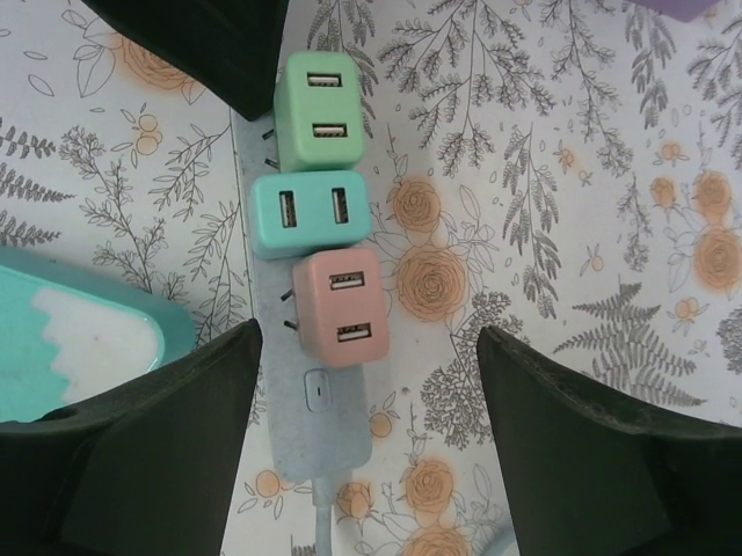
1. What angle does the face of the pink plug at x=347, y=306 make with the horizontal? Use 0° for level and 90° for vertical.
5 degrees
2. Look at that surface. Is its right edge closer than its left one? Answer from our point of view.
nope
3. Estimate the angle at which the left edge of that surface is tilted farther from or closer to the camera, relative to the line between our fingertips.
19 degrees closer to the camera
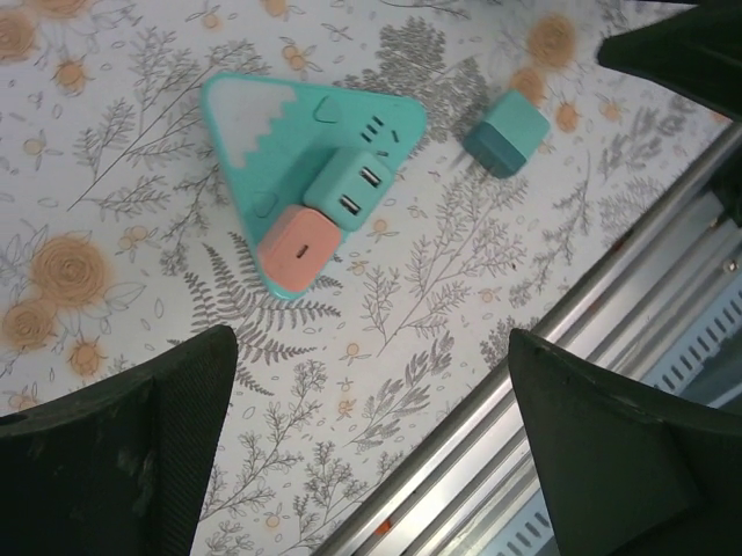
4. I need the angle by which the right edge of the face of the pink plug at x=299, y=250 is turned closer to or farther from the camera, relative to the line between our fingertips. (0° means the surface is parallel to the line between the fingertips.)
17 degrees farther from the camera
